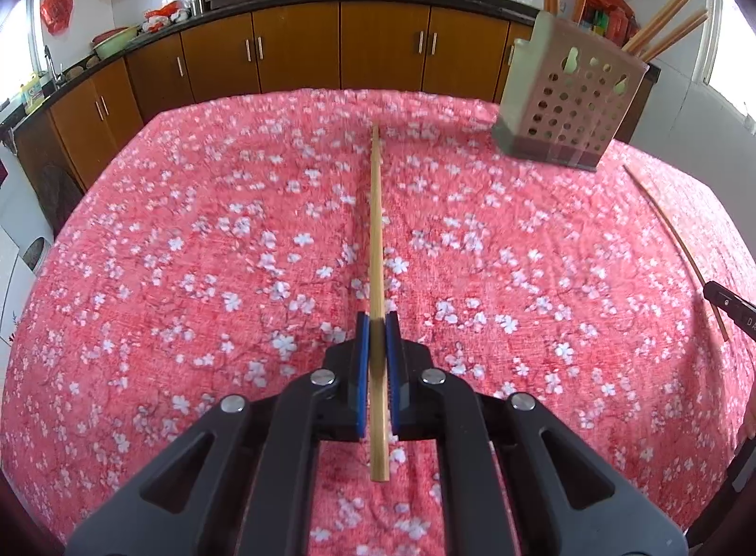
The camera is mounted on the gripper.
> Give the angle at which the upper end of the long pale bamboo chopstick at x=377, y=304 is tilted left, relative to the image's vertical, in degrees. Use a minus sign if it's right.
1
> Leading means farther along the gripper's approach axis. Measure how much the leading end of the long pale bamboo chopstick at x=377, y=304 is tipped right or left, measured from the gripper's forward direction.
0°.
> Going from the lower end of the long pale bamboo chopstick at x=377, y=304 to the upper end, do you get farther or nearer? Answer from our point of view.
Farther.
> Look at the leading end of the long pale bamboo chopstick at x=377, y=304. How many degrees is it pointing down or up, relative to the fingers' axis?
Up by 33°.
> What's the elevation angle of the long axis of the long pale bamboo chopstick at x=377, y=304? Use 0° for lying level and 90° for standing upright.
3°.
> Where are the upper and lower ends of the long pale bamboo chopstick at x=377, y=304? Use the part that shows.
x=375, y=124 and x=378, y=481
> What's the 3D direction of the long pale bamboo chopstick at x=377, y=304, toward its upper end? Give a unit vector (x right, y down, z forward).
(-0.01, -0.80, 0.59)
